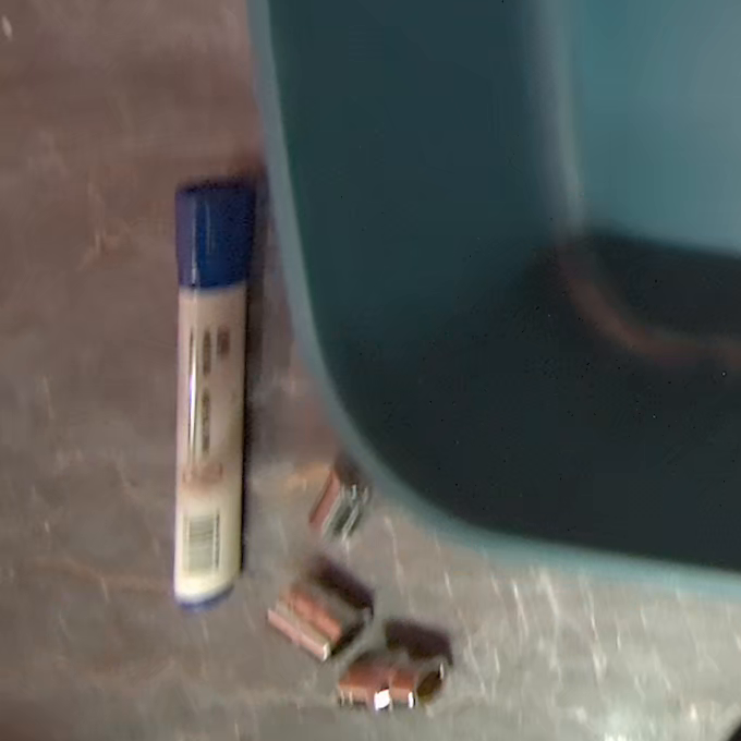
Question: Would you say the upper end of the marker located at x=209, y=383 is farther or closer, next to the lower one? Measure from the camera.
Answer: Closer.

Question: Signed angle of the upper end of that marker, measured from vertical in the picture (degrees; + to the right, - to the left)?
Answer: 1

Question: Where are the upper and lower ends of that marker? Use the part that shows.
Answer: x=212, y=182 and x=205, y=602

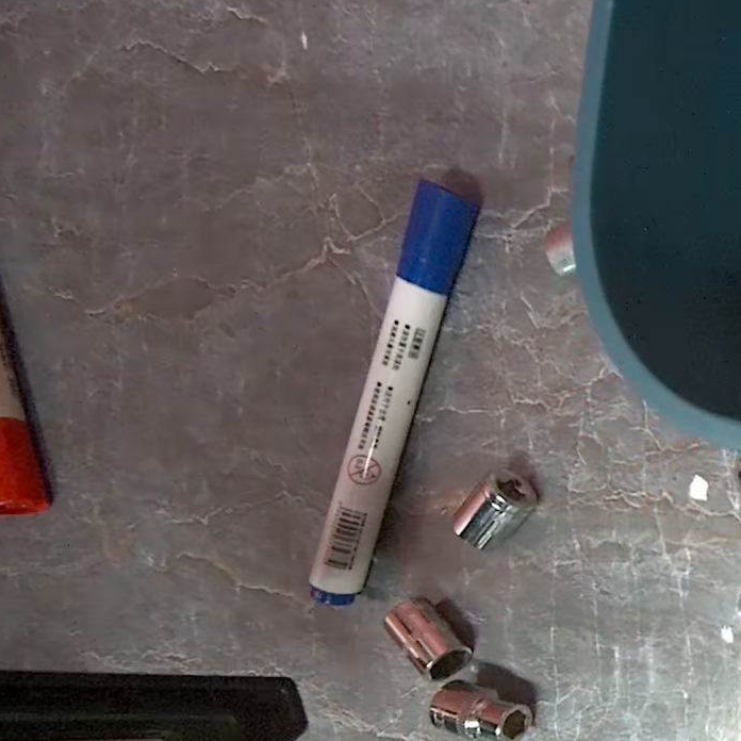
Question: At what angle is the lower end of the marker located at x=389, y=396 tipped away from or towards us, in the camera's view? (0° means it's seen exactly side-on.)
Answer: Away from us by 14 degrees.

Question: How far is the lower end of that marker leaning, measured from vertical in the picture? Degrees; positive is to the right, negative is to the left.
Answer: -16

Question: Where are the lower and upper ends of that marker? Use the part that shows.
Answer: x=330, y=604 and x=449, y=190

